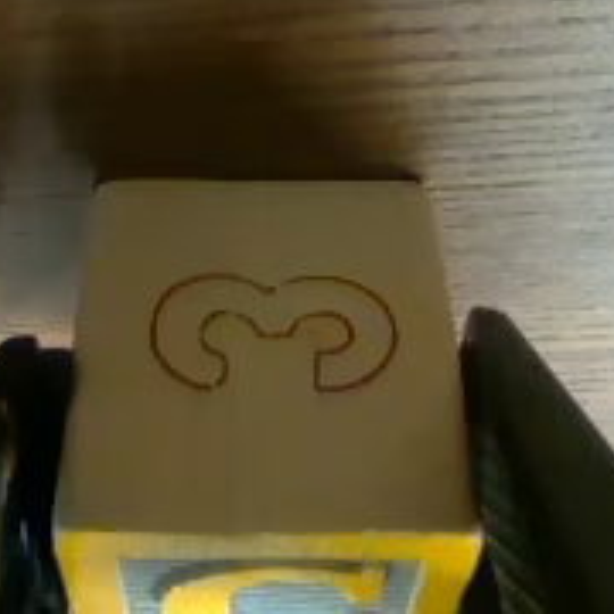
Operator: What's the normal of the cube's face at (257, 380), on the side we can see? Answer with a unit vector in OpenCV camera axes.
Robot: [0.06, -0.48, -0.87]
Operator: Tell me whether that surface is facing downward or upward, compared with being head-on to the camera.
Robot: Up.
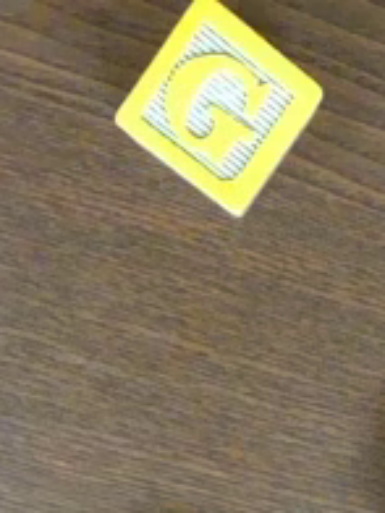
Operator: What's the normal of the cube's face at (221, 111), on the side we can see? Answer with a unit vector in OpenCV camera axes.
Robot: [-0.05, 0.01, -1.00]
